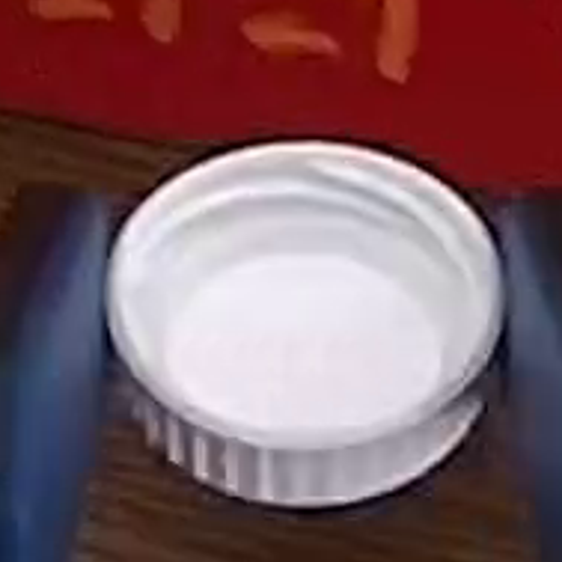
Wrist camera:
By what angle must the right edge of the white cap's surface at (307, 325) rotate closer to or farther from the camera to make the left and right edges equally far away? Turn it 3 degrees farther from the camera
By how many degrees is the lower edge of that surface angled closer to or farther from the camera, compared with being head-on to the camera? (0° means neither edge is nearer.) 36 degrees closer to the camera
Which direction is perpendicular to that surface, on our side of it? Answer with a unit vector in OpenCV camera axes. [-0.05, -0.61, -0.79]
